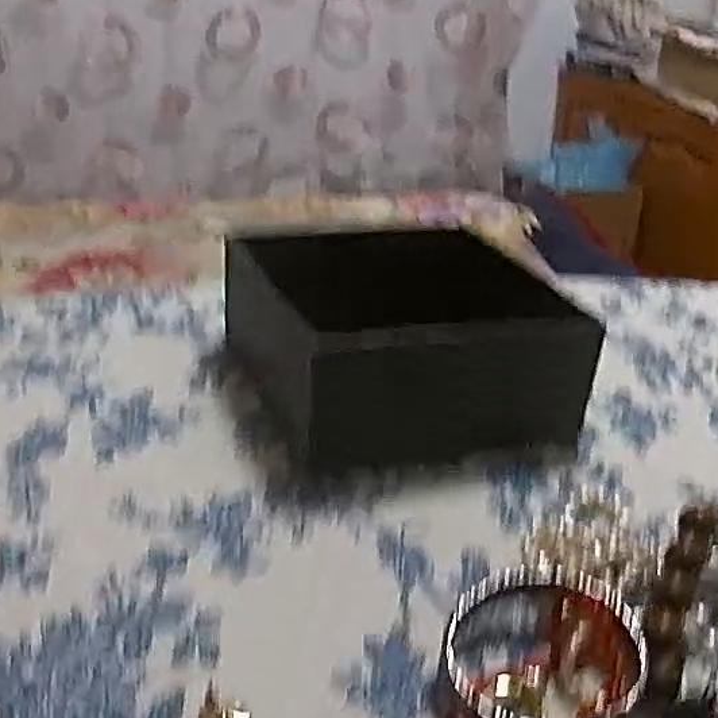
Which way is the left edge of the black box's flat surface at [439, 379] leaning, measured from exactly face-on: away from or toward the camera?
Toward the camera
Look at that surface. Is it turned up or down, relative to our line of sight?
Down
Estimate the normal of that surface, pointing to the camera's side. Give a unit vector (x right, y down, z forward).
(0.36, 0.46, -0.81)
